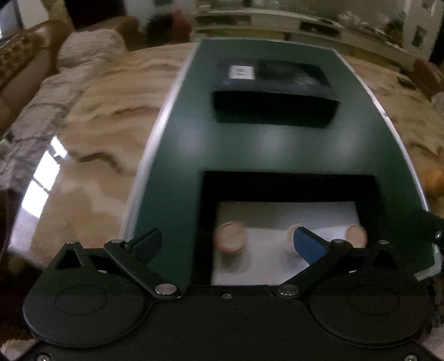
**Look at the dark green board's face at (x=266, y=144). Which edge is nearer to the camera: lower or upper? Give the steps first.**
Normal (right, down, forward): (-0.04, -0.53, -0.85)
Result: Lower.

